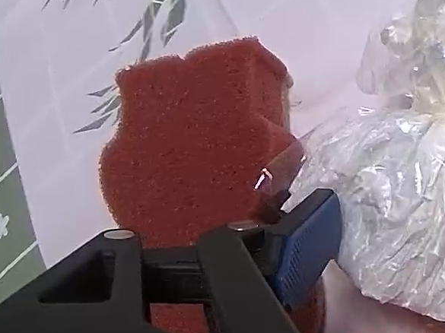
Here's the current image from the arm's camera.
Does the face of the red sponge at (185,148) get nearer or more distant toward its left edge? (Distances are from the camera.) more distant
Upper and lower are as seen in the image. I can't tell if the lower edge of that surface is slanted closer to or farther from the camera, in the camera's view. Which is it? closer
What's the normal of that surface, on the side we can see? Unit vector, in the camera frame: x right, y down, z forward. (-0.47, -0.25, -0.84)
